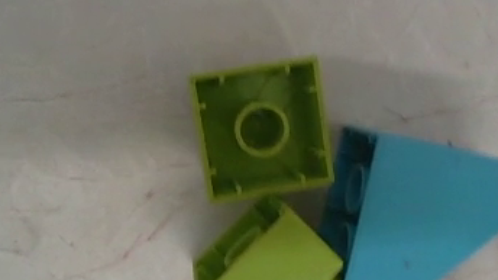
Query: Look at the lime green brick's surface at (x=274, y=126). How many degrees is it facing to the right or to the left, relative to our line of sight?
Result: to the right by 7 degrees
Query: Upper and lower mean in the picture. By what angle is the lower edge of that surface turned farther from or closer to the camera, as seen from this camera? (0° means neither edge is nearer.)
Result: 0 degrees
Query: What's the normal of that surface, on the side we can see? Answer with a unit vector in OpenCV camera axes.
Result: x=0.08, y=0.01, z=-1.00
